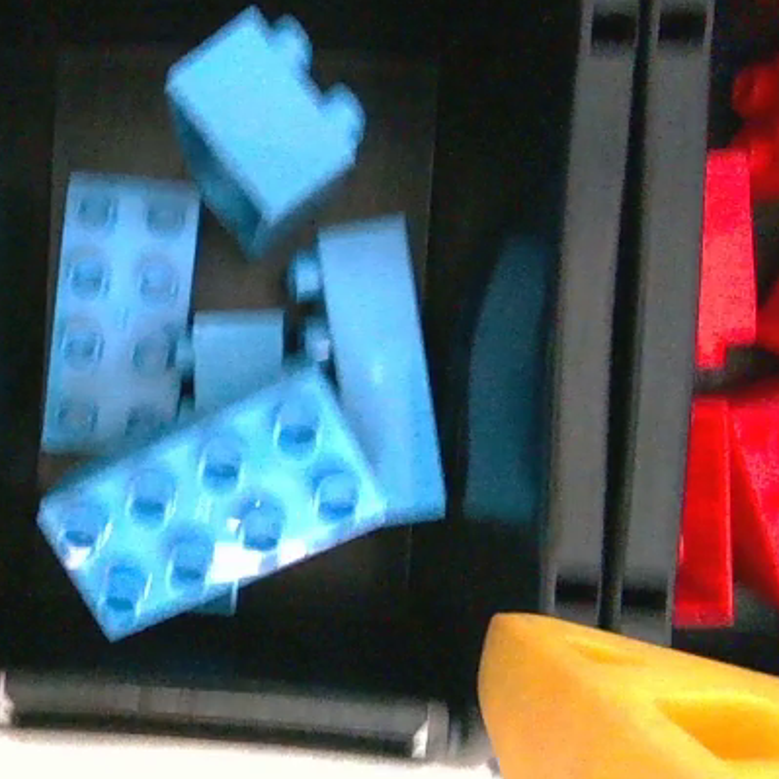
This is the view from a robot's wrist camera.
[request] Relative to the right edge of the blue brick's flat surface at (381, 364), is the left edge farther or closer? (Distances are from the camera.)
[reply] closer
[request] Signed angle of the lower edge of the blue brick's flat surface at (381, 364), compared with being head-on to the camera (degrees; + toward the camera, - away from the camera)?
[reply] 0
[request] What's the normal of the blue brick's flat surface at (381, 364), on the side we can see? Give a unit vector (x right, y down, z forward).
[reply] [0.19, 0.03, -0.98]
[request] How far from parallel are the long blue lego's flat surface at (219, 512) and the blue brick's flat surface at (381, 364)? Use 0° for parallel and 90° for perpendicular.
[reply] 4°
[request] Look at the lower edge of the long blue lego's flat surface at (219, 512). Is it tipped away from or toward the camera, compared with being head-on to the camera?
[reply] away
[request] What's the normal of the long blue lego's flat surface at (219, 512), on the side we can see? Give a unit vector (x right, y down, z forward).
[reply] [0.14, 0.08, -0.99]
